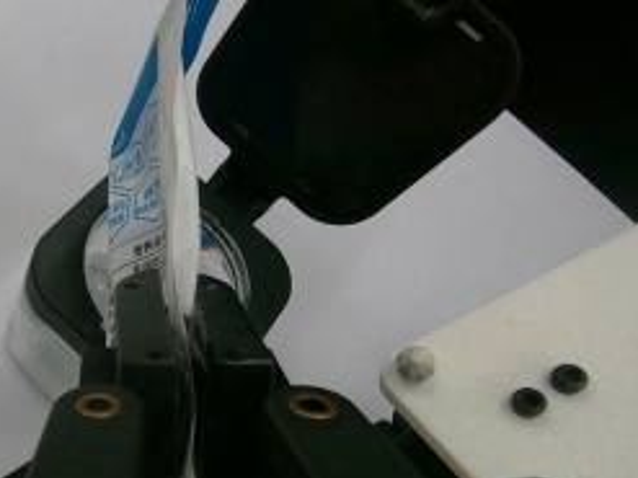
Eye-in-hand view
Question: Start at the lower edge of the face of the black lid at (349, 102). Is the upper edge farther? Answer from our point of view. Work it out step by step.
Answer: Normal (right, down, forward): [-0.29, 0.44, -0.85]
Result: No.

